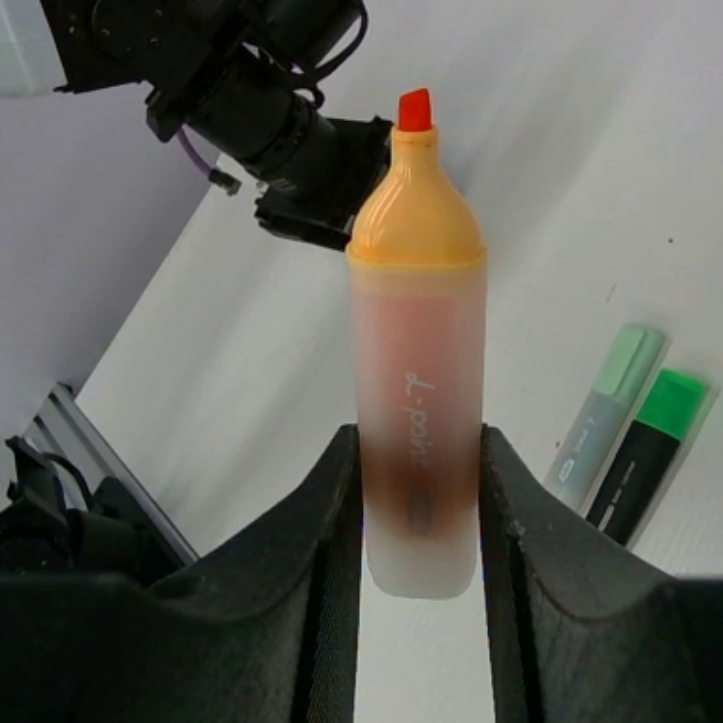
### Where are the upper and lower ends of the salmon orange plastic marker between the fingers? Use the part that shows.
<417, 91> and <422, 598>

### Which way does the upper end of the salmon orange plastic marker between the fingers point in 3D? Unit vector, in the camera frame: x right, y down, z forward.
(-0.04, -0.90, -0.43)

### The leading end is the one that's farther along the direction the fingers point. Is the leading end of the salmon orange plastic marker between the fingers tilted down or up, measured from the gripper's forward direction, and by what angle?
Up by 64°.

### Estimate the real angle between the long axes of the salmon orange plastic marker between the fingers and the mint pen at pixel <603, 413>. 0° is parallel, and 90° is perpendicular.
41°.

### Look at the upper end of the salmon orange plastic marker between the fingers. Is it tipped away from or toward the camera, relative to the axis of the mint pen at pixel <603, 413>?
Toward.

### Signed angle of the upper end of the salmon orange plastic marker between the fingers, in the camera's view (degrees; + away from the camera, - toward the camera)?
-27

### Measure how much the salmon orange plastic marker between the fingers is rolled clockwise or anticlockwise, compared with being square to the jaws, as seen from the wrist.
0°.

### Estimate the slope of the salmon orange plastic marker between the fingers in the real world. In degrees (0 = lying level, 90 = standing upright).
41°.

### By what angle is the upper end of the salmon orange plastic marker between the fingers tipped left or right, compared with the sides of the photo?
Left by 1°.

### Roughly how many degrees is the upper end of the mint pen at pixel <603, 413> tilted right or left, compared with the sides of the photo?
Right by 28°.

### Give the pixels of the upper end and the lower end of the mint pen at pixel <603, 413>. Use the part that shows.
<648, 326> and <557, 499>

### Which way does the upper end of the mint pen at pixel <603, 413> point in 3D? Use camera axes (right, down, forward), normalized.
(0.49, -0.87, 0.03)

